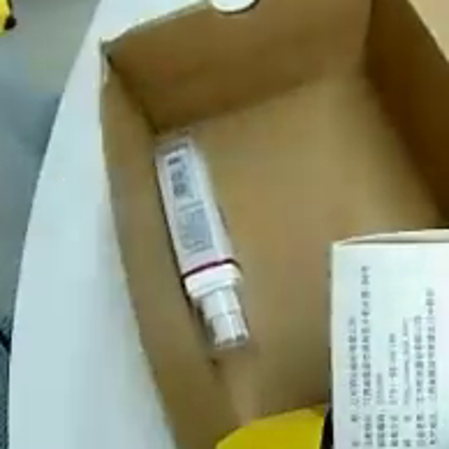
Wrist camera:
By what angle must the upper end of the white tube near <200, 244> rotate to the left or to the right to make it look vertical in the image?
Turn it right by 17 degrees
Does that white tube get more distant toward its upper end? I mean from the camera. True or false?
True
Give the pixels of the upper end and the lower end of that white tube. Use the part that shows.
<171, 138> and <235, 347>
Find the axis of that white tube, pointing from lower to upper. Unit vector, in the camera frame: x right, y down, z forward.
[-0.29, -0.87, 0.40]
